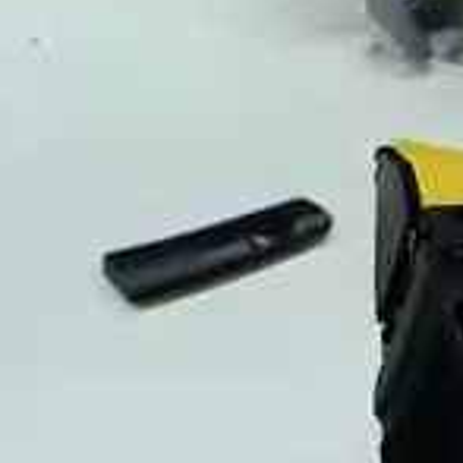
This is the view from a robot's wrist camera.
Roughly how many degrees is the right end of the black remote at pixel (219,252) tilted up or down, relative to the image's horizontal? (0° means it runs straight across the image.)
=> 17° up
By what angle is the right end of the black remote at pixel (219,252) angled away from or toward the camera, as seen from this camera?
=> 35° away
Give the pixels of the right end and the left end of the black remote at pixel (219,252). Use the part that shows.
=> (328,214) and (107,282)
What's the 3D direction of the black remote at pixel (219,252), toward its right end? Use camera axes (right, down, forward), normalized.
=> (0.79, -0.23, 0.57)
